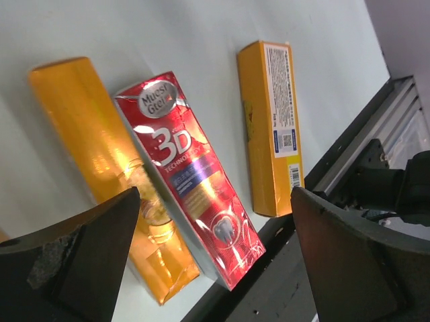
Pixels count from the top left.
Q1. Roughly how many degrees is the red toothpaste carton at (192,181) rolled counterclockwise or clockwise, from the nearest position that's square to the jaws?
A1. 29 degrees CCW

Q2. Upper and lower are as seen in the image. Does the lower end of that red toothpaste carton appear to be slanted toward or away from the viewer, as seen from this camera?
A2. away

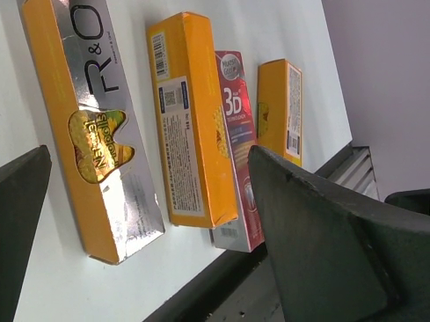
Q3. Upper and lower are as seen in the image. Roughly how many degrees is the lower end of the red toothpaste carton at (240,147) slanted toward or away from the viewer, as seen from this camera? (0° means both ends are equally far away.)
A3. 2 degrees toward

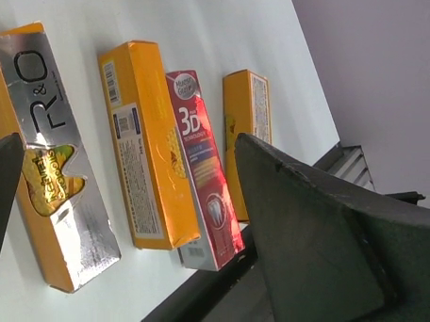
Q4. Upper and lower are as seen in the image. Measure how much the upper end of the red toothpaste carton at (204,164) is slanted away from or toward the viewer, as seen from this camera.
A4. 4 degrees toward

